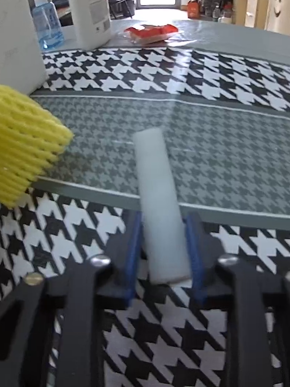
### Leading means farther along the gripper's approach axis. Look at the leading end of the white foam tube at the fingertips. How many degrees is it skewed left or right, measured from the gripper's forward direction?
left by 11 deg

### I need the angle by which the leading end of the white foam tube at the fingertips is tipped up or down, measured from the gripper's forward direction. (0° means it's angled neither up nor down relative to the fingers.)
up by 37 deg

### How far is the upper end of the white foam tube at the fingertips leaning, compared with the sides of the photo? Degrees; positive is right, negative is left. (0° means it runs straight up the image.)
-10

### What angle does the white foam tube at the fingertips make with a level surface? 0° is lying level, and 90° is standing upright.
1 deg

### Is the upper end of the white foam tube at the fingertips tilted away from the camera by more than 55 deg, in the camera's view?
no

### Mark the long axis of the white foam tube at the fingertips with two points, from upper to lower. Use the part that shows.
column 147, row 129 and column 173, row 282

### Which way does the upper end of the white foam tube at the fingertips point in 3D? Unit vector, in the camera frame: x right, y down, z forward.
(-0.11, -0.86, 0.50)

